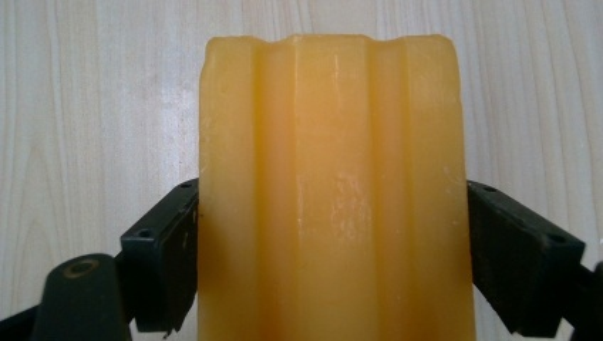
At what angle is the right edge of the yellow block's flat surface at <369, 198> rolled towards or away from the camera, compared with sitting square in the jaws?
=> 4° away.
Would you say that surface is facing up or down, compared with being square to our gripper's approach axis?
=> Up.
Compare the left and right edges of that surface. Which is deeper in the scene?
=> Right.
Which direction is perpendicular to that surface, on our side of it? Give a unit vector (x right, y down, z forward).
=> [0.09, -0.08, -0.99]
